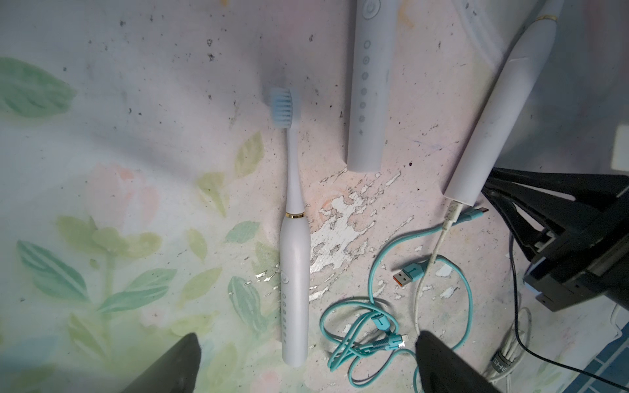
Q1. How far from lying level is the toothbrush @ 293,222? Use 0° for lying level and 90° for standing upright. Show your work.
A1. Ends: upper 289,87; lower 298,367
Axis, lower to upper (right, down, forward): (0.00, -0.97, -0.26)
Up: (0.30, 0.30, -0.91)
Result: 3 deg

